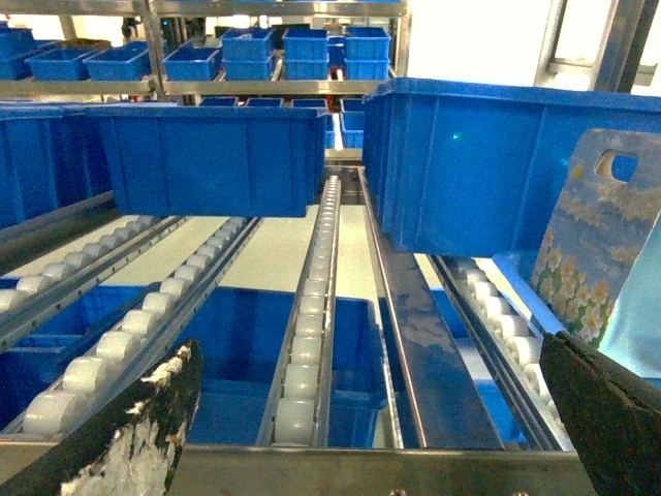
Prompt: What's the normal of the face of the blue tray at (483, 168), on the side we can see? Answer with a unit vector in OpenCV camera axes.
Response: [-0.04, 0.39, -0.92]

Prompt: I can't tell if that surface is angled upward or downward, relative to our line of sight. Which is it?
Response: downward

